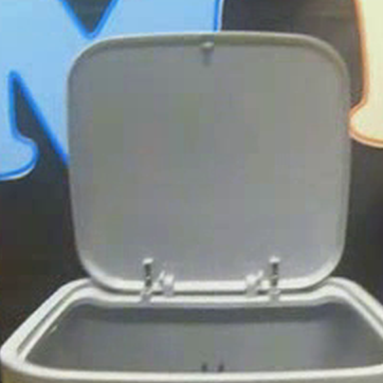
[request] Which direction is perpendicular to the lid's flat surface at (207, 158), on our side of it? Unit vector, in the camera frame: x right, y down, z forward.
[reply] x=0.01, y=0.17, z=-0.99
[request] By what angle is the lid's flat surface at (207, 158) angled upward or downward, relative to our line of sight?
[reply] 6 deg down.
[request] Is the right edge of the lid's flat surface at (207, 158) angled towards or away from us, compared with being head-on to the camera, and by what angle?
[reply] 2 deg away.
